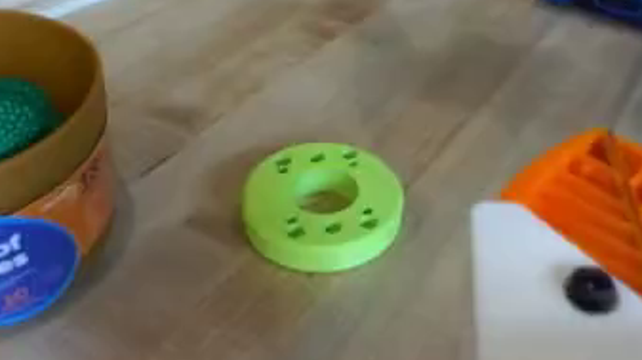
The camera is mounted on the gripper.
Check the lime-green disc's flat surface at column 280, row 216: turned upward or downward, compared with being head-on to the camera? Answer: Up
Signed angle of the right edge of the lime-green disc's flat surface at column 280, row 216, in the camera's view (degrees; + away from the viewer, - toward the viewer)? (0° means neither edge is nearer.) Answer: -4
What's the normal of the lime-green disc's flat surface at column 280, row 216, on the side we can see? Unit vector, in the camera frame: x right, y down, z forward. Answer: x=-0.01, y=-0.75, z=-0.66
